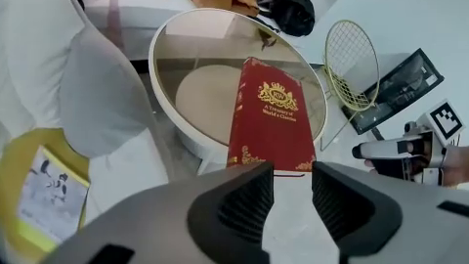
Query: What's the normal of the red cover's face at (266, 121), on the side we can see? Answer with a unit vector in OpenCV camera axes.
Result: x=0.29, y=-0.39, z=-0.88
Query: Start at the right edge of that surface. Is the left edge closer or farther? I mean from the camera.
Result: closer
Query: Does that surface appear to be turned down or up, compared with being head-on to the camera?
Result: up
